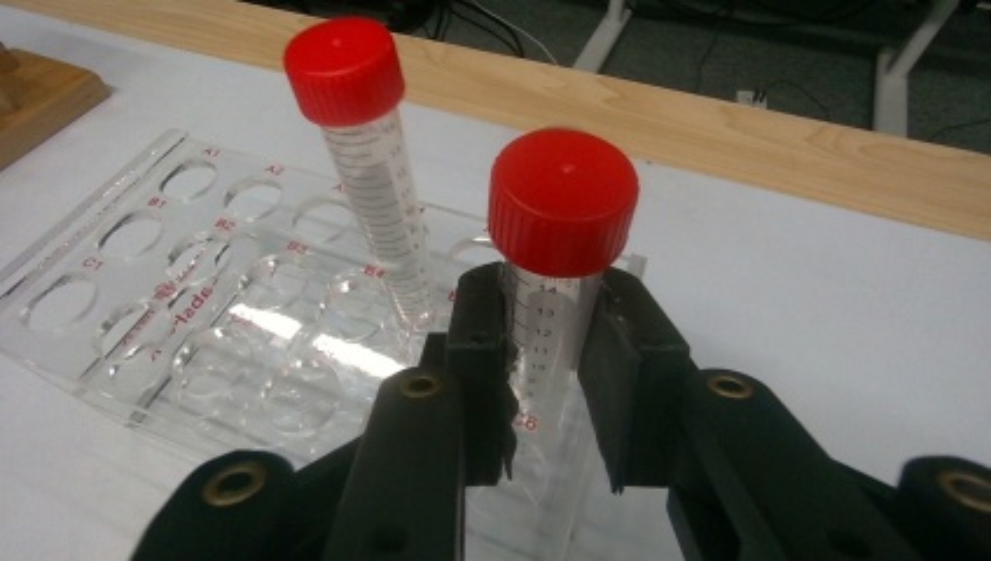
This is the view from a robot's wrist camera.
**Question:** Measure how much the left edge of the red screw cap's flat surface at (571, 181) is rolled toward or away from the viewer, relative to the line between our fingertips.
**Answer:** 0 deg.

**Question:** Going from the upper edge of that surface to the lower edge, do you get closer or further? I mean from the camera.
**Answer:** Closer.

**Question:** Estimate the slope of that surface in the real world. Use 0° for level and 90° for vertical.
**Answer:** 2 deg.

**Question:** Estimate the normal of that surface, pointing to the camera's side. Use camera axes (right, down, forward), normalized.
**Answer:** x=0.01, y=-0.56, z=-0.83

